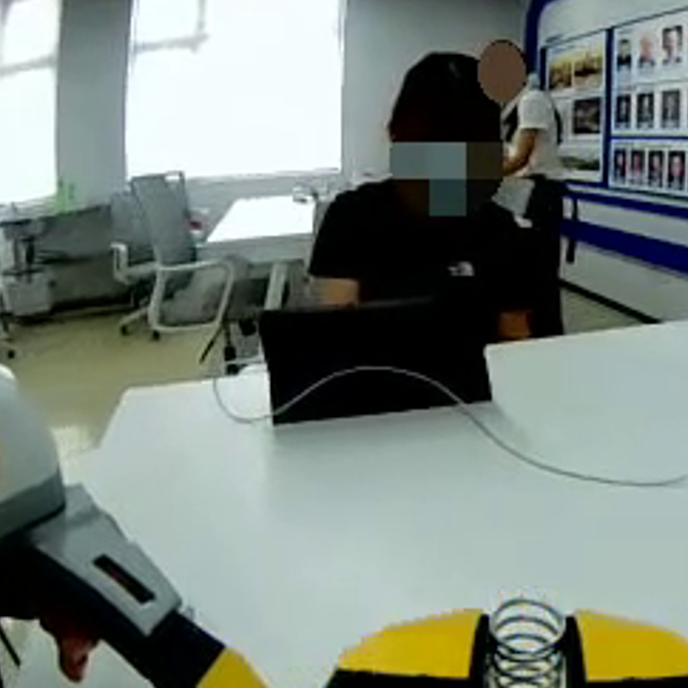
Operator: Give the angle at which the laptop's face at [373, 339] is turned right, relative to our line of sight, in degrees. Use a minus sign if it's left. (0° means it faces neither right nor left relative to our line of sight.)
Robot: 5
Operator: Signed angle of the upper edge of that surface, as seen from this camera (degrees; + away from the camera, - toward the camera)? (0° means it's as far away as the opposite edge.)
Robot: -30
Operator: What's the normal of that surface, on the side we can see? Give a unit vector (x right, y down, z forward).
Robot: (0.03, 0.50, -0.87)
